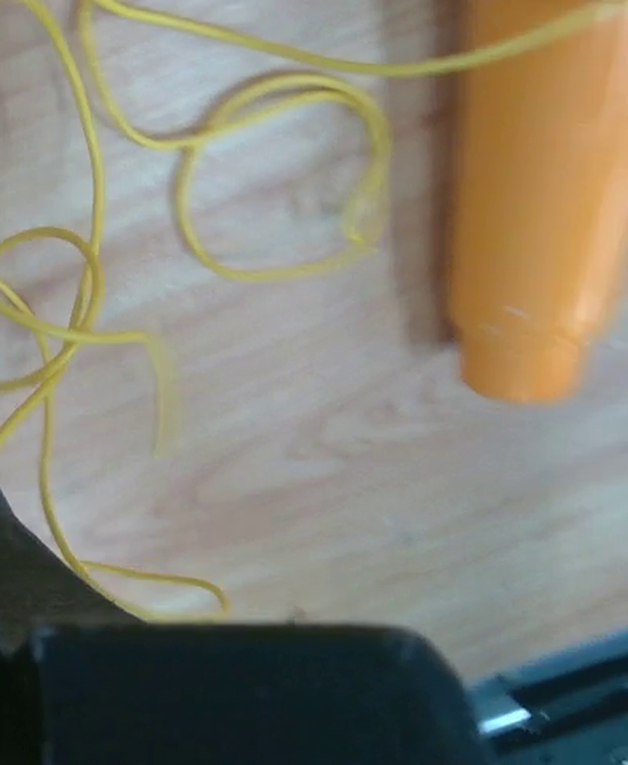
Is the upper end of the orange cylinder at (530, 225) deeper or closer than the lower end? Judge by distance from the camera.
closer
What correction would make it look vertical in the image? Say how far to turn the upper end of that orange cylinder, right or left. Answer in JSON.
{"turn": "left", "degrees": 3}
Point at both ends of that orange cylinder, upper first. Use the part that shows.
(539, 32) and (522, 401)
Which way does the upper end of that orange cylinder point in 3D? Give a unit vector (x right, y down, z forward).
x=-0.13, y=-0.72, z=-0.69
